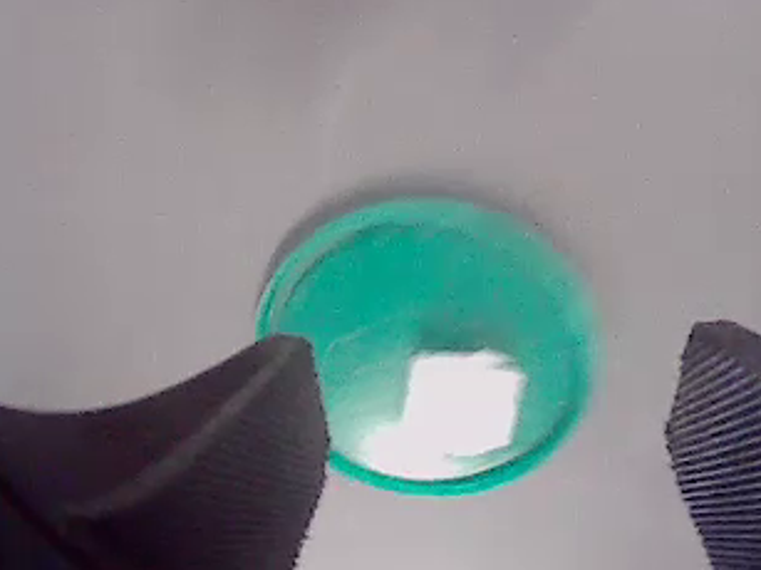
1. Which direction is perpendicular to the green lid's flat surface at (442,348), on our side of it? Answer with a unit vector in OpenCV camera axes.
[0.01, 0.18, -0.98]
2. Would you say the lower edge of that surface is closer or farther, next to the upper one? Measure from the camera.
farther
